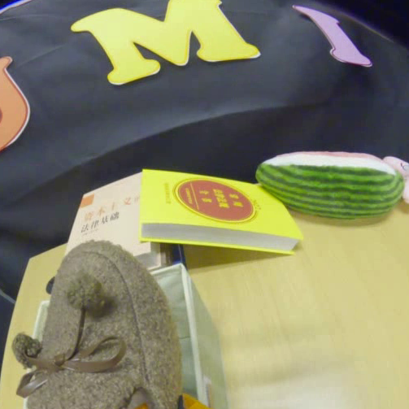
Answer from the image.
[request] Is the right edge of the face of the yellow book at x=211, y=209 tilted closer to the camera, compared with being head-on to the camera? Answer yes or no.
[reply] no
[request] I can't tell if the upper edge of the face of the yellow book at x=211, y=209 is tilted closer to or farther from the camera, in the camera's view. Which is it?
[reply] farther from the camera
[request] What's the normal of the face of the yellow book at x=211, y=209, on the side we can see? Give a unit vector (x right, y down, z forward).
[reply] [0.27, -0.81, -0.53]
